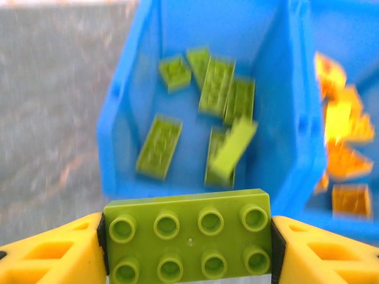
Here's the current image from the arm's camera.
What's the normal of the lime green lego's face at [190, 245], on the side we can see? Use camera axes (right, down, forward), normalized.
(0.05, -0.04, -1.00)
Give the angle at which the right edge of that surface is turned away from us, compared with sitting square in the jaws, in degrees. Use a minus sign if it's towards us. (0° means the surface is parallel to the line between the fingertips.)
4
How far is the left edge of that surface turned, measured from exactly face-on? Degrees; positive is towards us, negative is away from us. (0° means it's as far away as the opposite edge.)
3
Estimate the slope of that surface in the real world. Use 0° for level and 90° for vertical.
21°.
